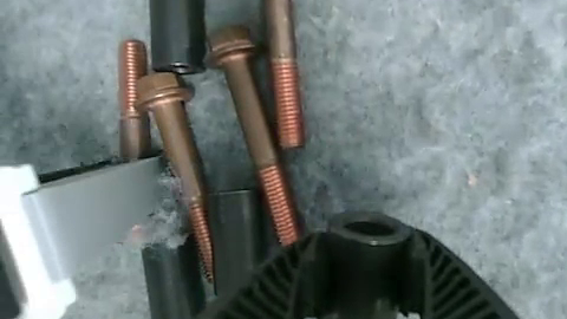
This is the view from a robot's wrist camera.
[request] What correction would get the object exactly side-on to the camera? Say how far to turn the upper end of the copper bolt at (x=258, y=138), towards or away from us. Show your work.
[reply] Ends: upper (x=222, y=28); lower (x=292, y=243)
Axis, lower to upper (right, down, forward): x=-0.30, y=-0.95, z=0.05
Result: turn it towards us by 6°
